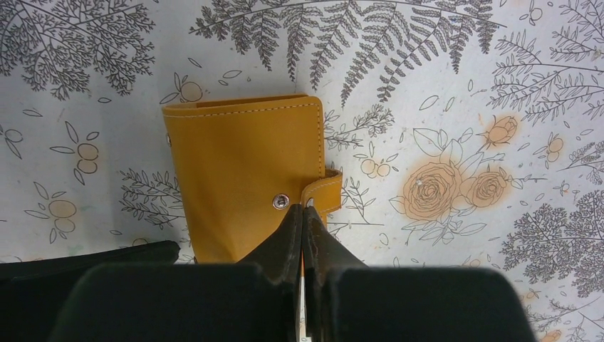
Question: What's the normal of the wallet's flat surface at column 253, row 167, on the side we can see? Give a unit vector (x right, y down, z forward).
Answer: [0.15, 0.33, -0.93]

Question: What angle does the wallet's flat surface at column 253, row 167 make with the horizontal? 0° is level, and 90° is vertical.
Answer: 2 deg

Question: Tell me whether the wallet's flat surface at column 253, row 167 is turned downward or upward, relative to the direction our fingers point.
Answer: up

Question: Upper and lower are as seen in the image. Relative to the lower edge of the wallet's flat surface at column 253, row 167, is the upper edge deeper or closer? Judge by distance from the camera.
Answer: closer

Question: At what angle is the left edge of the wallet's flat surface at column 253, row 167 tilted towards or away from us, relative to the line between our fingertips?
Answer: 9 deg towards

